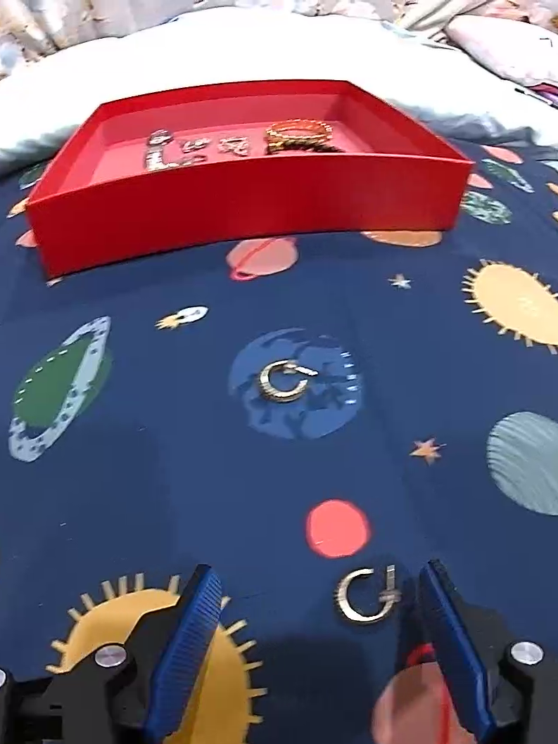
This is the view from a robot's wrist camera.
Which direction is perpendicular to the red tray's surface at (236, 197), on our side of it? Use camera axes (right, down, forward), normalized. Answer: (0.19, 0.76, -0.62)
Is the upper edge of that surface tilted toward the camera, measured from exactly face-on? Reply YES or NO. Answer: YES
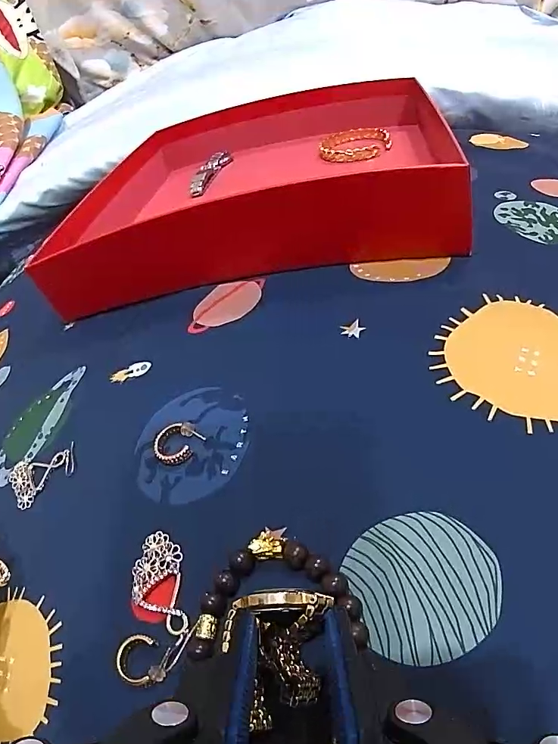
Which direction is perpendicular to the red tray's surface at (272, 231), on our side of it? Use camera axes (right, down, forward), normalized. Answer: (-0.12, 0.75, -0.65)
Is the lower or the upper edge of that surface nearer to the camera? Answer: upper
